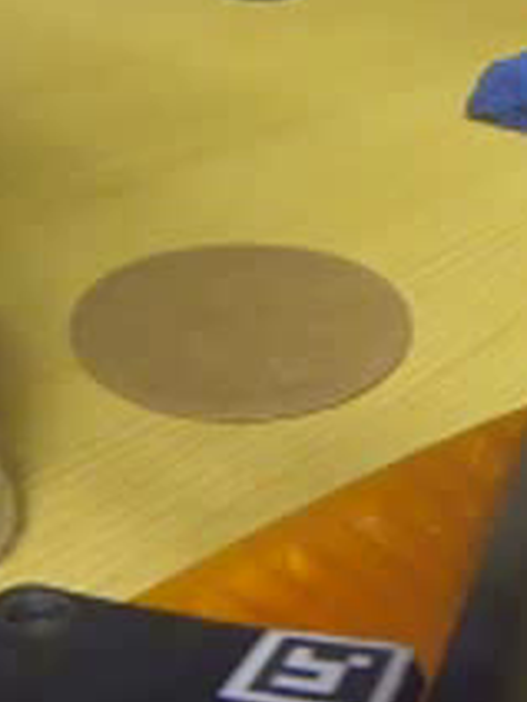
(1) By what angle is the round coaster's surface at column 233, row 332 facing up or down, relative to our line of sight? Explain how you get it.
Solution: Normal (right, down, forward): (-0.12, -0.76, -0.64)
Result: 51° up
